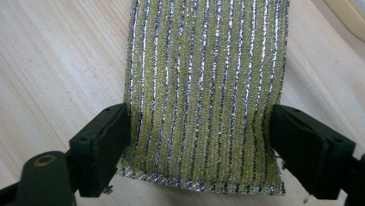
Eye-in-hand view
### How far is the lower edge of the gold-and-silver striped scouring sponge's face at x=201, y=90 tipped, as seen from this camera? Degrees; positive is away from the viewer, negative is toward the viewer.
-6

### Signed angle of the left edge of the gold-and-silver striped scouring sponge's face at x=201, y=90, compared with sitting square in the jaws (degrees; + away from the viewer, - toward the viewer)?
3

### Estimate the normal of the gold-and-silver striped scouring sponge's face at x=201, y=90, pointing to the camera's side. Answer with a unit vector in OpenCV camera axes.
[-0.04, -0.04, -1.00]

